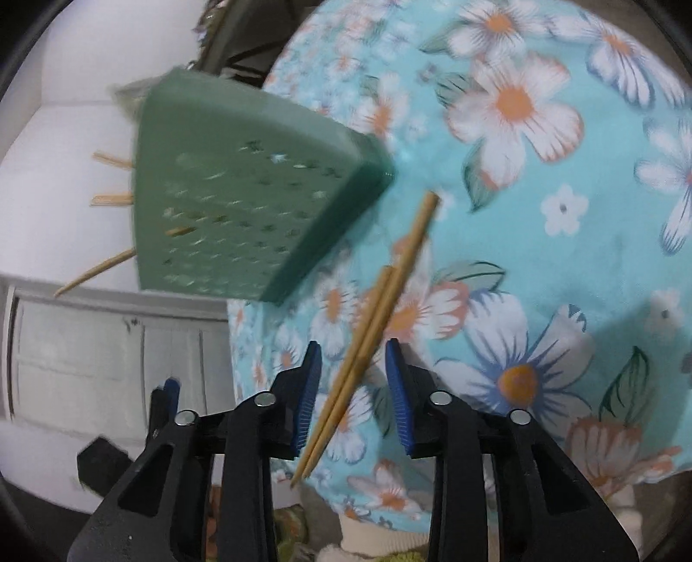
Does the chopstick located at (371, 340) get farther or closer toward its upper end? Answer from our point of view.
Closer.
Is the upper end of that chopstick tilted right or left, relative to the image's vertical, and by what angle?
Right by 24 degrees.
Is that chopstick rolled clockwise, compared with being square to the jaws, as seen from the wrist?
Yes.
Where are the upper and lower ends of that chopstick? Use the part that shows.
(433, 192) and (301, 481)
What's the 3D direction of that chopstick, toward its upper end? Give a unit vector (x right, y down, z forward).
[0.33, -0.90, -0.29]
